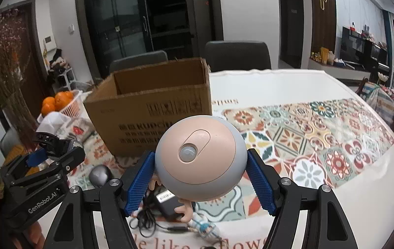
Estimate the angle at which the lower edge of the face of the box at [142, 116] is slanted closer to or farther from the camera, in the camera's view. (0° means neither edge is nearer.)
40° farther from the camera
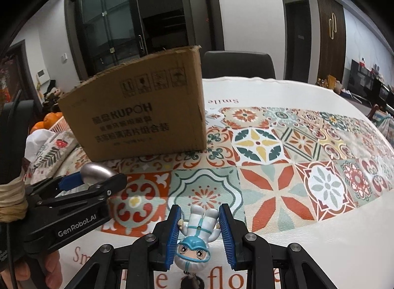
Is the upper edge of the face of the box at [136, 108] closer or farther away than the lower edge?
Closer
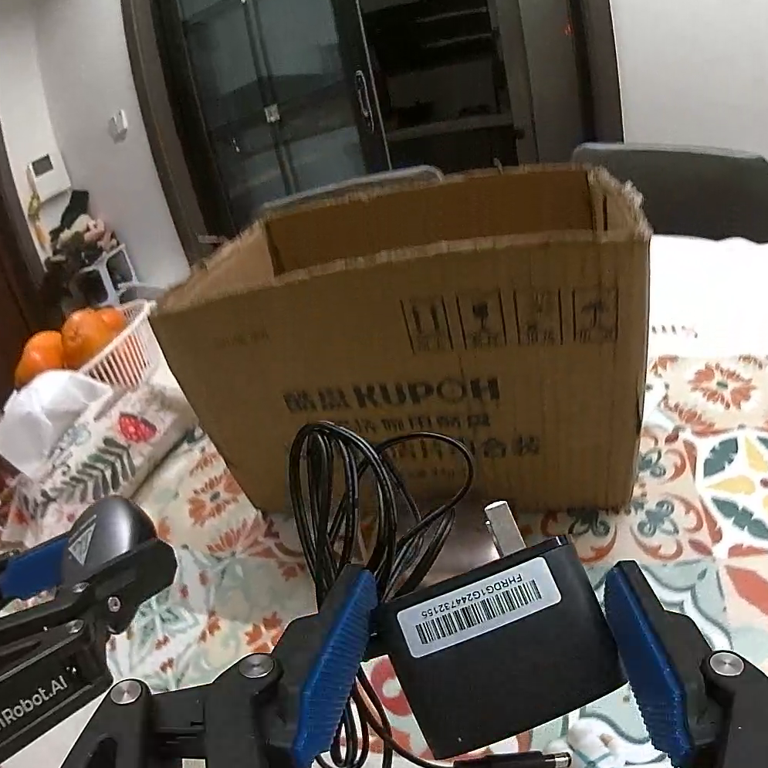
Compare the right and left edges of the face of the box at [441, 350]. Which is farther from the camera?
The left edge
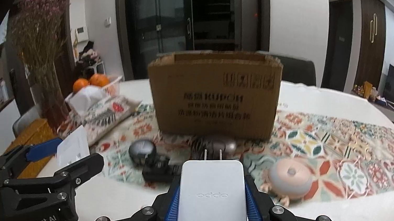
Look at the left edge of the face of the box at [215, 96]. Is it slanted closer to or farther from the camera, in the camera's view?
Farther from the camera
